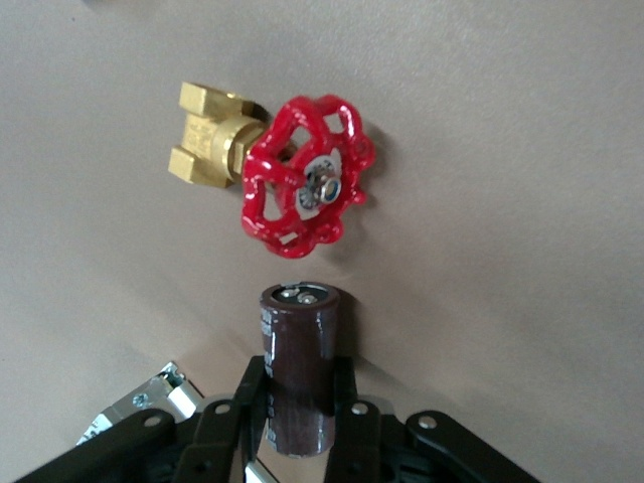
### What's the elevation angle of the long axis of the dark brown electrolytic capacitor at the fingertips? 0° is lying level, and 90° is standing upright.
2°

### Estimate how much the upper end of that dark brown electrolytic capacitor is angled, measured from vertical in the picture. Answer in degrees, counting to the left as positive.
-1

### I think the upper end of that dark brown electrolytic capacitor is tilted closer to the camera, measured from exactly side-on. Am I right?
Yes

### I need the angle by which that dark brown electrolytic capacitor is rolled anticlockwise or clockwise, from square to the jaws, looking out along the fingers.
2° clockwise

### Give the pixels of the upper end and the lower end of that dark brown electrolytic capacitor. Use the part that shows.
(300,282) and (298,456)

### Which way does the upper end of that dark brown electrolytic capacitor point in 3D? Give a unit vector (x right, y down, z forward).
(0.02, -0.98, -0.20)

